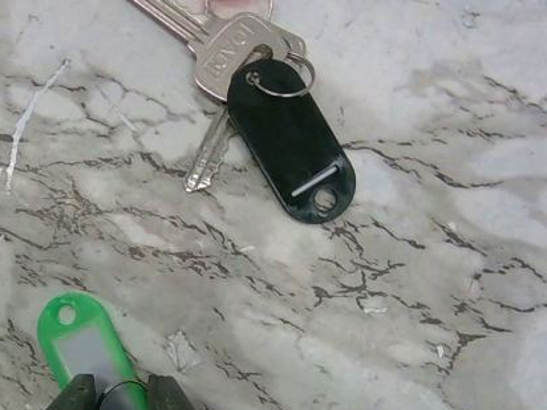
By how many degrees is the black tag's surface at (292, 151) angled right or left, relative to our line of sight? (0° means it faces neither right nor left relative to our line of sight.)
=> 9° right
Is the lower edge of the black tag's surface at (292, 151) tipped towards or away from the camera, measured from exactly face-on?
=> towards the camera
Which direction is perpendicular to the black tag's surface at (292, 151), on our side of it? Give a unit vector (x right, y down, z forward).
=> (0.12, -0.08, -0.99)
